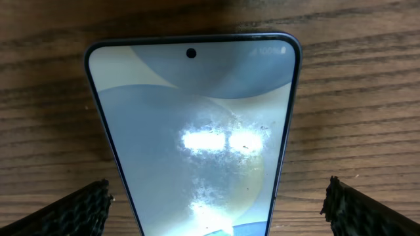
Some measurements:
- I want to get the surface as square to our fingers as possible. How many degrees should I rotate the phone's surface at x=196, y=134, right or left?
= Turn it 1° left.
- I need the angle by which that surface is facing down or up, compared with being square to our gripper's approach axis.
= 4° down.
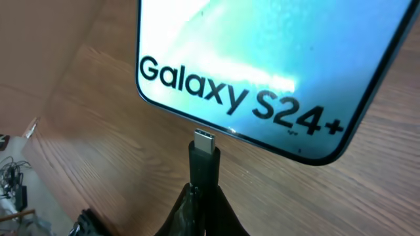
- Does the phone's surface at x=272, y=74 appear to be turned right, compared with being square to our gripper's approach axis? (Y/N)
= N
